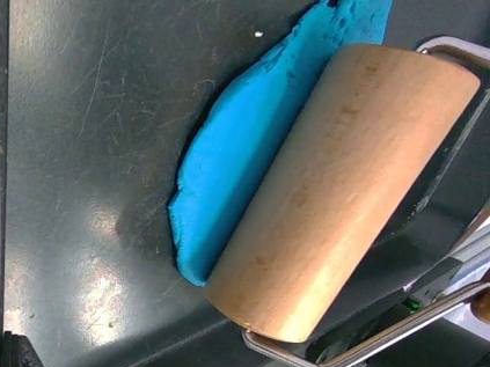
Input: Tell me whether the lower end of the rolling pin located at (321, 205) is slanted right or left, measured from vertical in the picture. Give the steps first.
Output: Ends: lower (246, 329); upper (413, 51)
Result: left
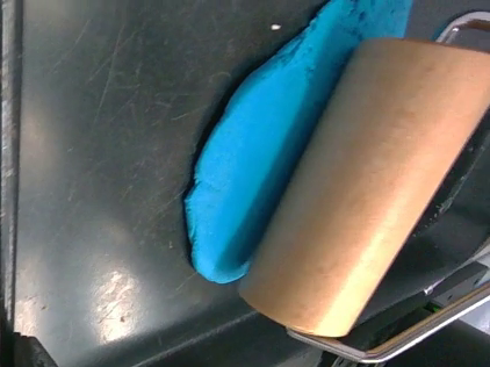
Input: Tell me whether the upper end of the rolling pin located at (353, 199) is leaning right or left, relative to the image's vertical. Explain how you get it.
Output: Ends: upper (439, 43); lower (285, 326)
Result: right
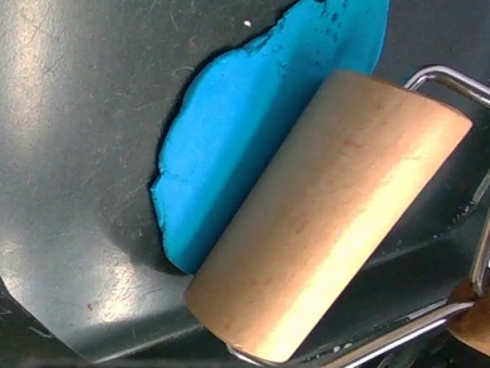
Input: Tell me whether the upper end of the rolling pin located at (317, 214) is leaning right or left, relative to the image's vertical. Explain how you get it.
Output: Ends: upper (428, 62); lower (222, 343)
Result: right
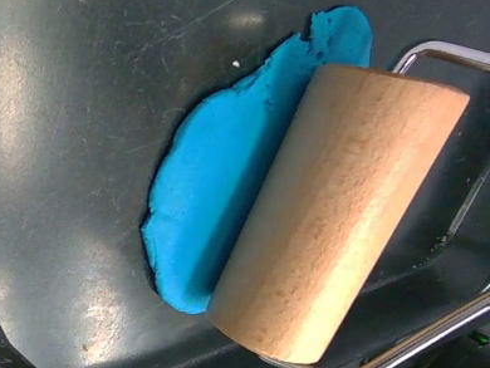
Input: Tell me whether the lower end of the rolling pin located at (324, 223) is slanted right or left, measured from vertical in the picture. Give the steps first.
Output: Ends: lower (265, 356); upper (391, 73)
Result: left
